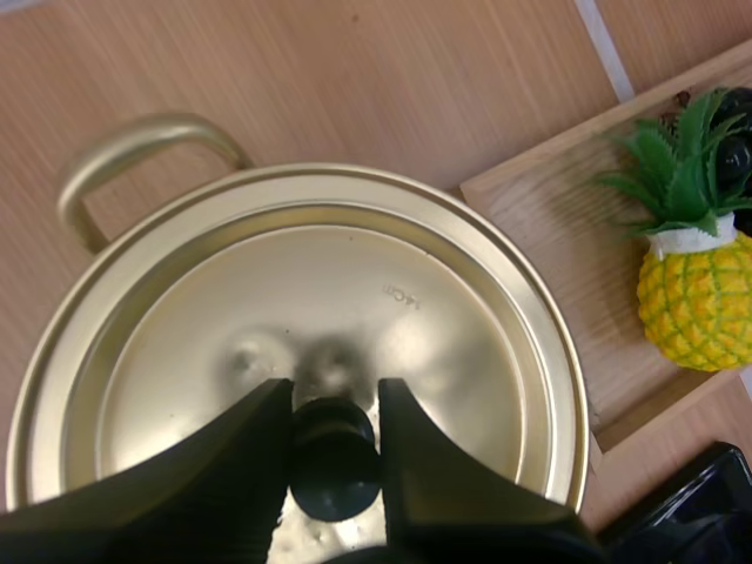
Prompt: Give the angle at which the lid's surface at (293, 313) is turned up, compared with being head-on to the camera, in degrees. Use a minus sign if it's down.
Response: -5

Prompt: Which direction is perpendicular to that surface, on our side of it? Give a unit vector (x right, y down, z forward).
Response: (0.17, 0.02, -0.99)

